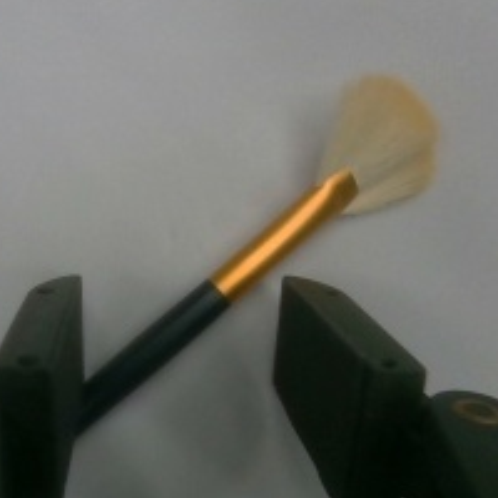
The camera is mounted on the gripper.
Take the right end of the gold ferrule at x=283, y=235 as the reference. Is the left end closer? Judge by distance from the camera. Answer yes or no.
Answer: Yes
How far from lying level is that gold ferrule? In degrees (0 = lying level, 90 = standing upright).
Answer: 1 degree
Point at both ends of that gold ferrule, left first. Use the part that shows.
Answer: x=219, y=290 and x=353, y=176
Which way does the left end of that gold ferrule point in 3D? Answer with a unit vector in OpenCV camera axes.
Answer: x=-0.74, y=0.64, z=-0.19
